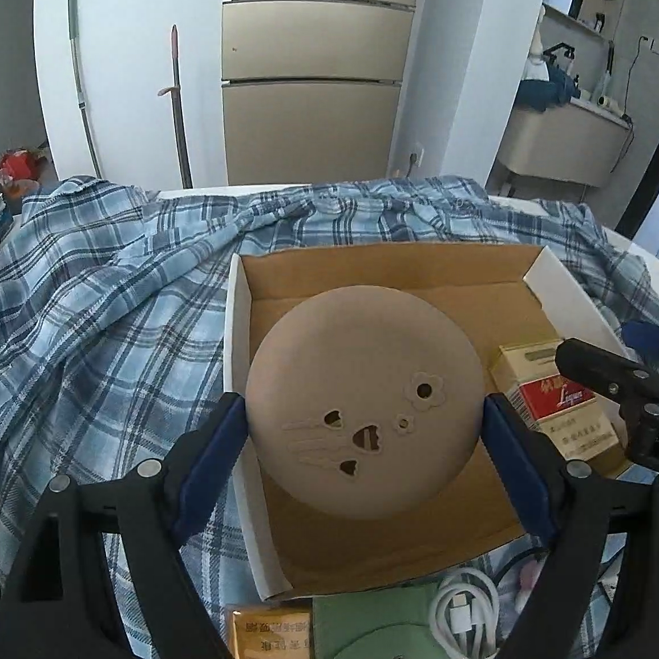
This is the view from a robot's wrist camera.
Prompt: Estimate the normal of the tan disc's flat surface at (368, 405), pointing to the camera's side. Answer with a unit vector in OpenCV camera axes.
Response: [0.00, -0.15, -0.99]

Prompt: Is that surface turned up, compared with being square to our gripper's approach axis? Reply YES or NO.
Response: YES

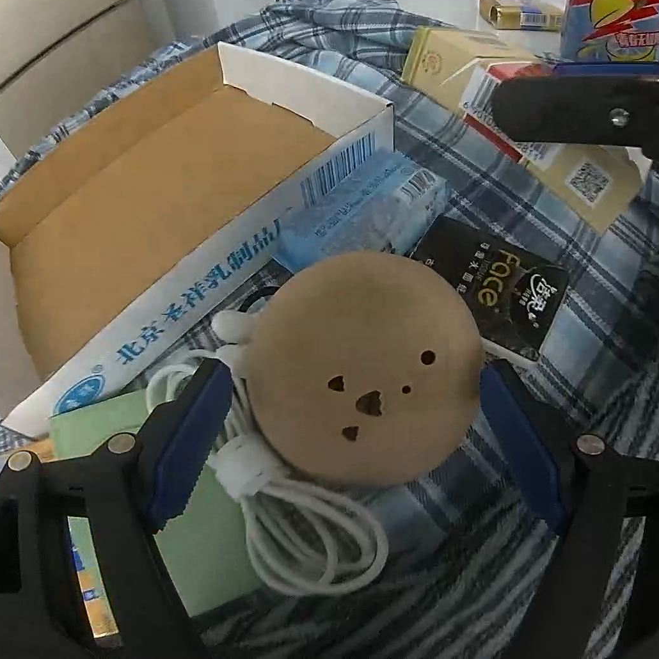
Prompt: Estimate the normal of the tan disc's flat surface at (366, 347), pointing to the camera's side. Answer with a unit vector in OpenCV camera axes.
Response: [-0.09, 0.02, -1.00]

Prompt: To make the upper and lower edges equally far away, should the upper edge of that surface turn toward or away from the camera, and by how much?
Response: Turn it 4° away from the camera

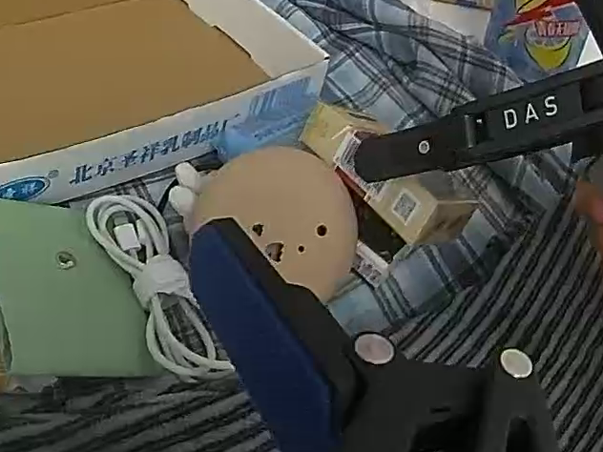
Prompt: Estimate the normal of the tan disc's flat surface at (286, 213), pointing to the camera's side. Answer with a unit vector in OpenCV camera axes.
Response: [0.27, -0.25, -0.93]

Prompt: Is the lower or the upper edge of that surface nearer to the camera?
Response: Lower

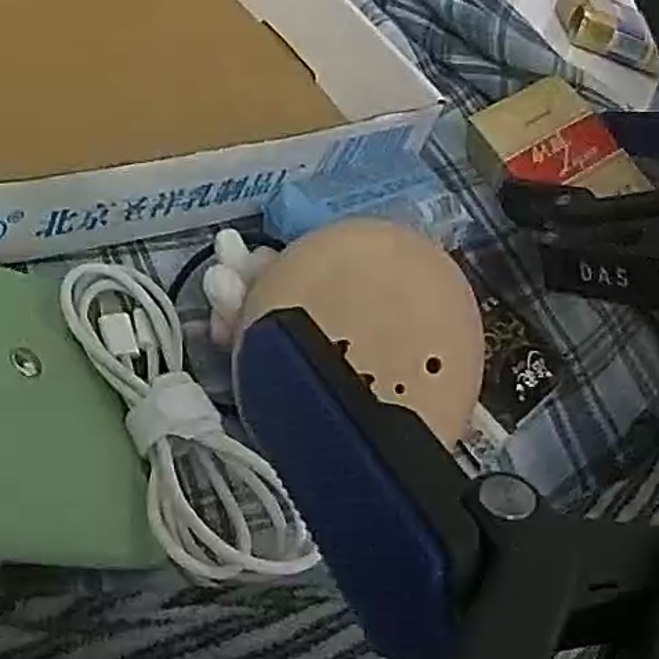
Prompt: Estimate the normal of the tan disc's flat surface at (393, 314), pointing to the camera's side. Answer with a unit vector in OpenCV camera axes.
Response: [0.36, -0.21, -0.91]

